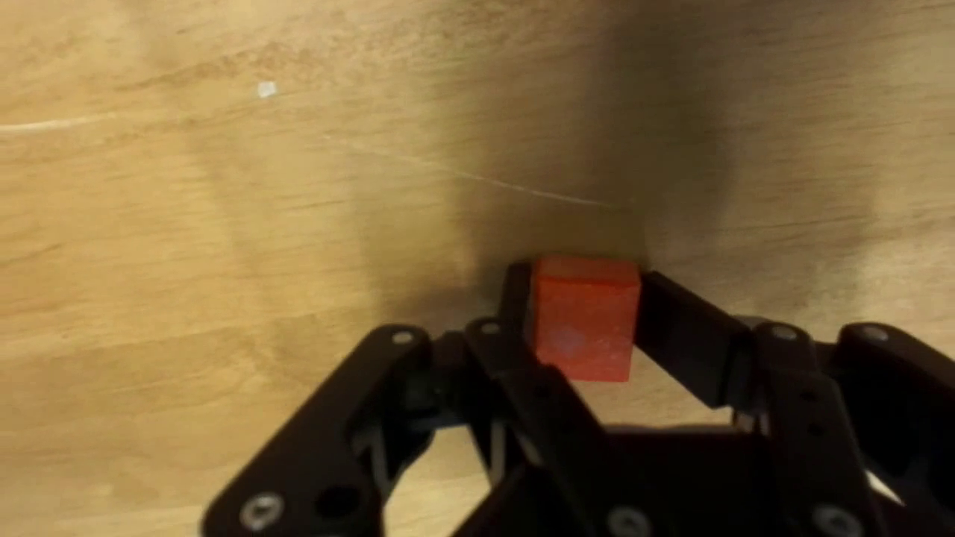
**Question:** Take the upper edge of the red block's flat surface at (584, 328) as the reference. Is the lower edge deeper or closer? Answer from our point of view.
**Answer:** Deeper.

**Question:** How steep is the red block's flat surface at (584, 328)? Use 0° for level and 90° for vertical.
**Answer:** 4°.

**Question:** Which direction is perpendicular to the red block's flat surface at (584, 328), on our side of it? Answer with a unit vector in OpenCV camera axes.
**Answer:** x=-0.07, y=0.34, z=-0.94

